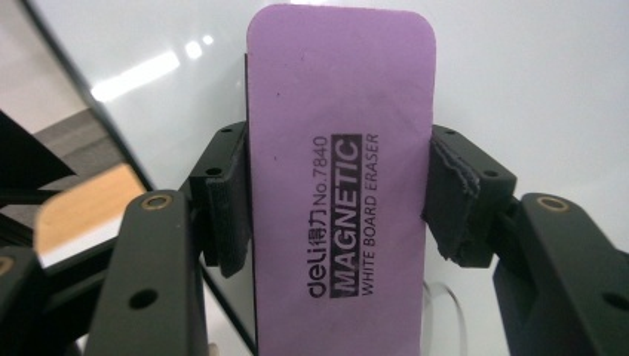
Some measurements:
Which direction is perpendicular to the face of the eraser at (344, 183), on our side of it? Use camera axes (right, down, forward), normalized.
x=0.14, y=0.15, z=-0.98
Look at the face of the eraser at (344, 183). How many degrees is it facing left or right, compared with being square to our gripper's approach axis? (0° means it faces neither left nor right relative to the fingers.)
right by 8°
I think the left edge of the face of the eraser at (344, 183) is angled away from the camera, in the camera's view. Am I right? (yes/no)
no
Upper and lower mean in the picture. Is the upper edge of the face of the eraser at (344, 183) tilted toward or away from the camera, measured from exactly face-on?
toward the camera
